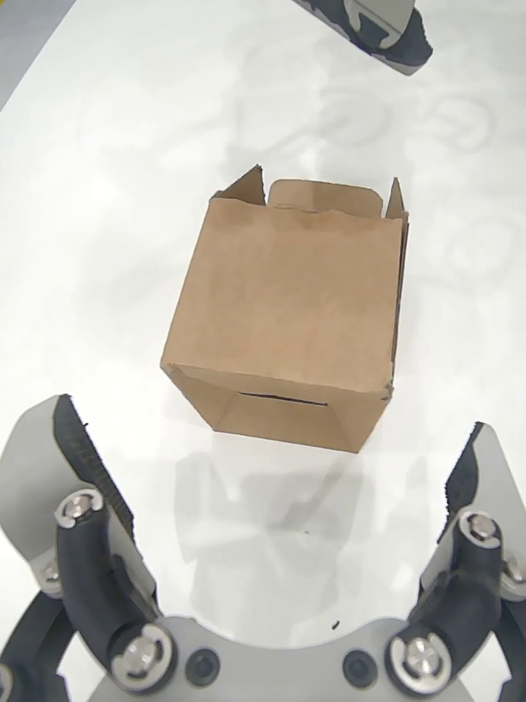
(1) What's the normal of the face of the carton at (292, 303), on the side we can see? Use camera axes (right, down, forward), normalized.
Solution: (-0.09, -0.47, -0.88)
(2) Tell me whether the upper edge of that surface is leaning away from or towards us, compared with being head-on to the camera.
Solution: Away from us.
